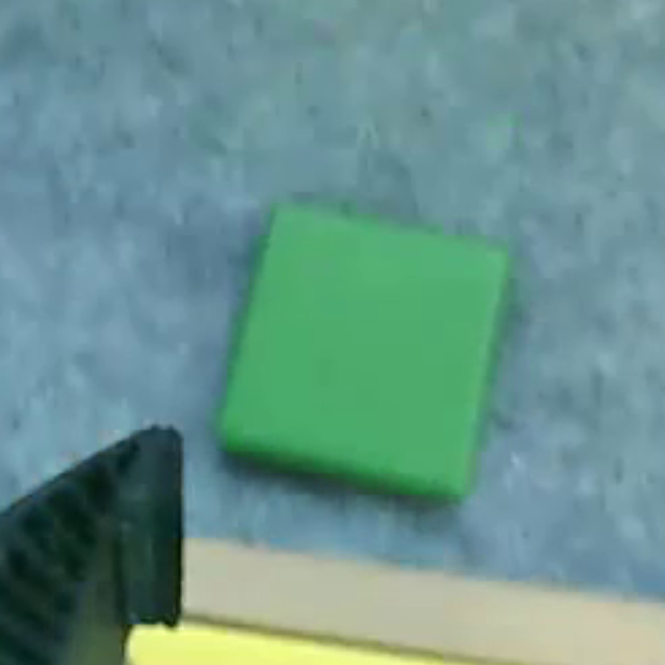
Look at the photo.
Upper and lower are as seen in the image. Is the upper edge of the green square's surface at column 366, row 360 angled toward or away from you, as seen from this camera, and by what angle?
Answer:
Away from me by 13°.
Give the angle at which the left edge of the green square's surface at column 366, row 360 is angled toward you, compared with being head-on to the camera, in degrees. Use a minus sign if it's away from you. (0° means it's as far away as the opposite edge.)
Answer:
-2
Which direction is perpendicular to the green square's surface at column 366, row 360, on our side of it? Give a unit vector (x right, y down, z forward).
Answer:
(-0.06, -0.24, -0.97)
